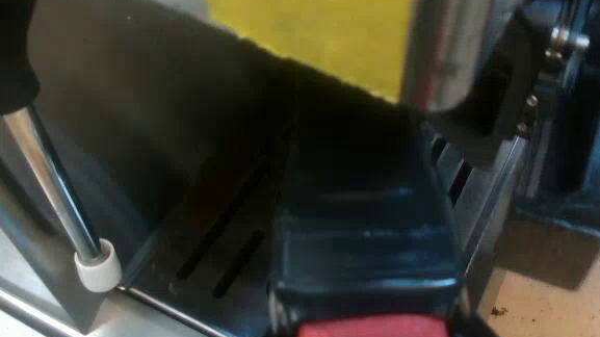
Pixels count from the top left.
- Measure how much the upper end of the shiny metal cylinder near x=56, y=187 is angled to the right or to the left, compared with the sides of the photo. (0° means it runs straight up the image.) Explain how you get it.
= Ends: upper x=16, y=110; lower x=95, y=259
Result: 28° to the left.
